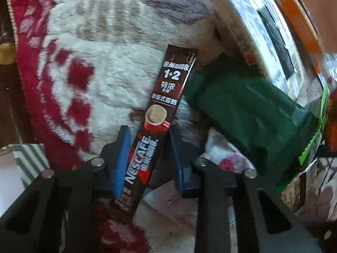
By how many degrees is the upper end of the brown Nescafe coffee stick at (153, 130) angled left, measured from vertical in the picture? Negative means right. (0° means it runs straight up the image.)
-19

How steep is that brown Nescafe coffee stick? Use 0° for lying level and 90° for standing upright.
0 degrees

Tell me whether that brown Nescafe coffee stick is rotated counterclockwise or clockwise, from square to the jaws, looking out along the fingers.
Clockwise

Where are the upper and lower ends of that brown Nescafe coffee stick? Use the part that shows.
(181, 44) and (121, 214)

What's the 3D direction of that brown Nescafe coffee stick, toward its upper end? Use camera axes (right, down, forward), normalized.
(0.32, -0.95, -0.01)

